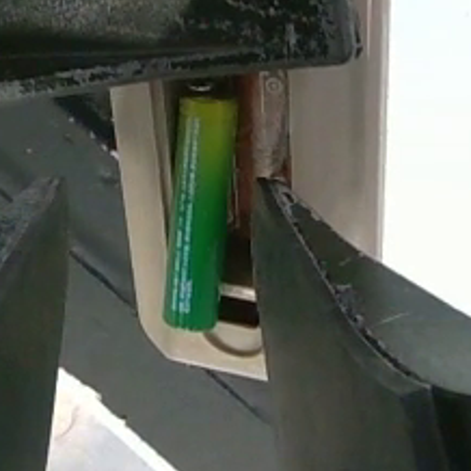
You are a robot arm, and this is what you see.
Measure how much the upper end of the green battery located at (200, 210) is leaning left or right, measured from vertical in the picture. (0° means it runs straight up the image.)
5 deg right.
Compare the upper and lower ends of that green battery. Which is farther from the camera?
Lower.
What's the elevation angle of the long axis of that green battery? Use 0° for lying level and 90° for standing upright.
6 deg.
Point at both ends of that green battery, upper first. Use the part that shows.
(210, 93) and (189, 330)
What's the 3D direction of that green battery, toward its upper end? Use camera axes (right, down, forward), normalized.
x=0.10, y=-0.88, z=-0.47
